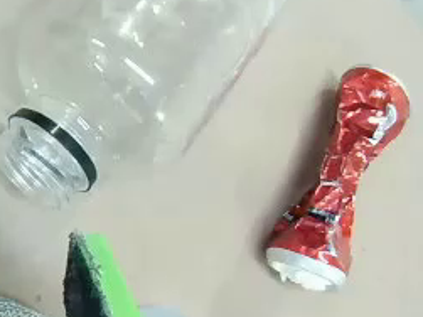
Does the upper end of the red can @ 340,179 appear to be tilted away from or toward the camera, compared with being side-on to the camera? away
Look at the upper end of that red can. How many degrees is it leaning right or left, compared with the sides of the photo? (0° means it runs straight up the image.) 22 deg right
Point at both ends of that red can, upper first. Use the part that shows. 379,70 and 292,285
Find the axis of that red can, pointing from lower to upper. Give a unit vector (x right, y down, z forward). x=0.45, y=-0.81, z=0.37
